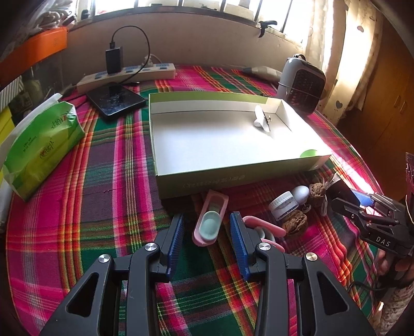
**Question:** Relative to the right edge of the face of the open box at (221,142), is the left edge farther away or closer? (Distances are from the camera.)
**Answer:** Closer

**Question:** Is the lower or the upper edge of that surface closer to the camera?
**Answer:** Lower

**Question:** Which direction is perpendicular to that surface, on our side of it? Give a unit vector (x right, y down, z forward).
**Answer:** (0.17, -0.62, -0.77)

